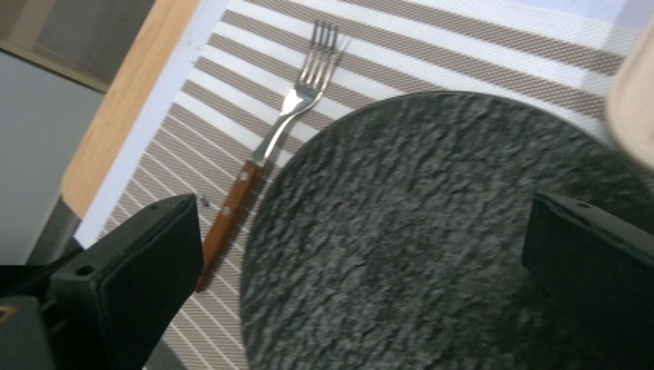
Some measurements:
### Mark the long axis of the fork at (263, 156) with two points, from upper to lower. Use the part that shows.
(340, 29) and (185, 285)

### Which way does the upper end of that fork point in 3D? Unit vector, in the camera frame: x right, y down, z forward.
[0.50, -0.86, 0.07]

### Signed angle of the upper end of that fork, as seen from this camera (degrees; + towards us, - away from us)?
-3

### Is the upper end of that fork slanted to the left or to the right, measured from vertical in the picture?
right

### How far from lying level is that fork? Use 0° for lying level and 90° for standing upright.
3 degrees

